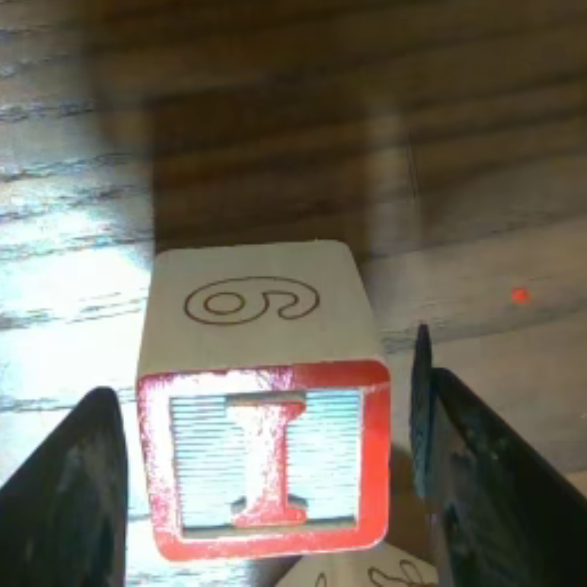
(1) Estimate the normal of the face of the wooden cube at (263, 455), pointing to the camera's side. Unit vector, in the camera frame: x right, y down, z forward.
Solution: x=0.08, y=0.46, z=-0.88
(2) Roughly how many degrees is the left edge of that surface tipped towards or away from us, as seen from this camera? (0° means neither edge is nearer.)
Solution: 3 deg towards us.
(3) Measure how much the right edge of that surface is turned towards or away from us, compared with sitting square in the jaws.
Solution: 2 deg away from us.
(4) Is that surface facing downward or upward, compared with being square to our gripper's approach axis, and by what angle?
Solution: 6 deg upward.
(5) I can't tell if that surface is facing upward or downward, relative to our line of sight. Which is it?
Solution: Downward.
